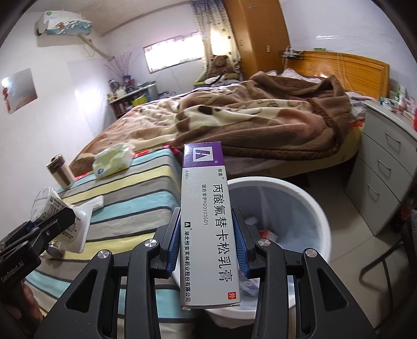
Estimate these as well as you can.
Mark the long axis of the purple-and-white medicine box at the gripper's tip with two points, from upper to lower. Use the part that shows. <203, 142> and <210, 308>
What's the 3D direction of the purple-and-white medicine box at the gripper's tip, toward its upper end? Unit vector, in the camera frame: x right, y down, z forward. [-0.05, -0.75, 0.66]
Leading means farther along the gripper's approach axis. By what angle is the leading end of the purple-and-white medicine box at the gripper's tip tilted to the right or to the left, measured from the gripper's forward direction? to the left by 2 degrees
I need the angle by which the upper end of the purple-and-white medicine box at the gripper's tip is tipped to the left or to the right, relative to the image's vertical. to the left by 3 degrees
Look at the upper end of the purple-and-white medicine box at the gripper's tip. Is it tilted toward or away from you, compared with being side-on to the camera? away from me
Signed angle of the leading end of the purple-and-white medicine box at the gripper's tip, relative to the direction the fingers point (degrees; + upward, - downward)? 35
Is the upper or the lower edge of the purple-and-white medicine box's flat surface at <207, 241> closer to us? the lower edge
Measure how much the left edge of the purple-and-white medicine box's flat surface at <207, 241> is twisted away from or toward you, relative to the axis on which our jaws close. away from me by 4 degrees
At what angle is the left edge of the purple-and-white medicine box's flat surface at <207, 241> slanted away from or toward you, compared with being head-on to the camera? away from me by 3 degrees
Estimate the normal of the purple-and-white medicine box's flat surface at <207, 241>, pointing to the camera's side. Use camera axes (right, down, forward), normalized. [-0.05, -0.65, -0.76]
